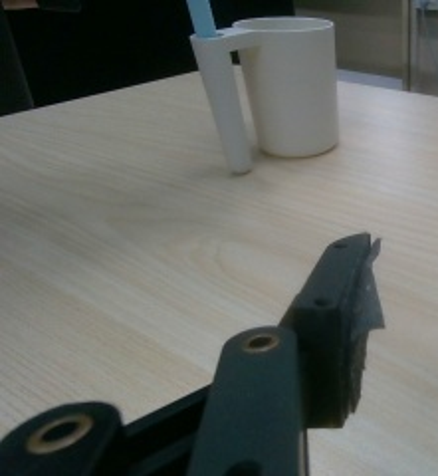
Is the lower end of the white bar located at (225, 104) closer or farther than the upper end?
farther
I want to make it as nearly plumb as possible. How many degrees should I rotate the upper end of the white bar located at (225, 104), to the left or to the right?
turn it to the right by 2°
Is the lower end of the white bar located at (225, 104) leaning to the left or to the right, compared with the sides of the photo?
to the right
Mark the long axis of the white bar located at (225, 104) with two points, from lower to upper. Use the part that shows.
(243, 172) and (204, 28)
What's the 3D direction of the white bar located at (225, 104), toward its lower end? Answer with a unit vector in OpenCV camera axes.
x=0.25, y=0.79, z=0.56
